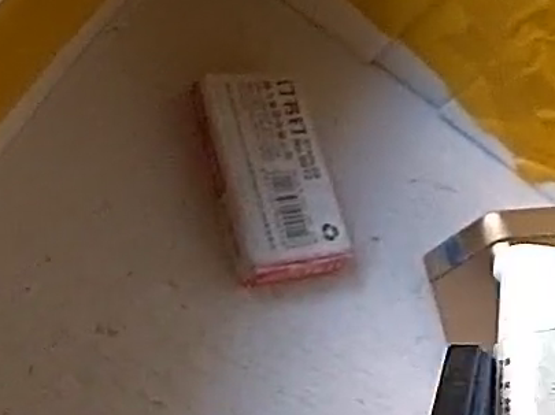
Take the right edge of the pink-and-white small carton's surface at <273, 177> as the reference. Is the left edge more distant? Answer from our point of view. Nope.
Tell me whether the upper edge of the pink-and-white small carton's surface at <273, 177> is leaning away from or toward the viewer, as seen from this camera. Away.
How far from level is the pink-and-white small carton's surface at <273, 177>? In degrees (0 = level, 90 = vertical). 1°.
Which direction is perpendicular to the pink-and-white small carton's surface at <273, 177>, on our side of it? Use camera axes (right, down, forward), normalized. x=0.38, y=-0.38, z=-0.84
